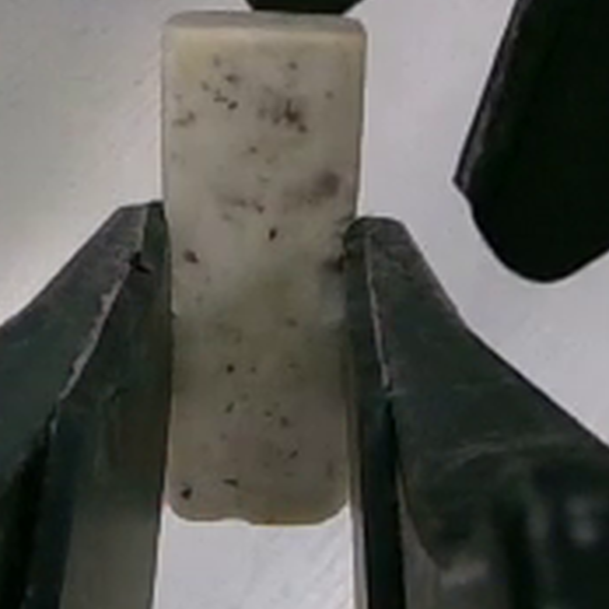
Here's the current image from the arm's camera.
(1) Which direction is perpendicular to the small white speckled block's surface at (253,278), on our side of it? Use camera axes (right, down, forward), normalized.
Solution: (0.08, 0.34, -0.94)
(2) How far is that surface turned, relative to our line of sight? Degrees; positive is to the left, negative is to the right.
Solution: -3
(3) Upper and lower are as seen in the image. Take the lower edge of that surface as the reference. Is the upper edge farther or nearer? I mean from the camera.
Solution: Nearer.
